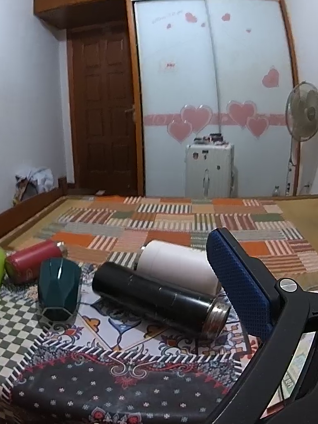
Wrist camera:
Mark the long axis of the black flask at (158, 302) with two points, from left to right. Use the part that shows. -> (95, 271) and (223, 327)
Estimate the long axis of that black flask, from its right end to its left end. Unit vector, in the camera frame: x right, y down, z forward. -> (-0.84, -0.21, 0.50)
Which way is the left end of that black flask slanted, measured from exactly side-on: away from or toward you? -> Away.
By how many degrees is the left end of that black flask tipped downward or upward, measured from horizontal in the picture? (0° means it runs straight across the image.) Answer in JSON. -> {"direction": "up", "degrees": 24}
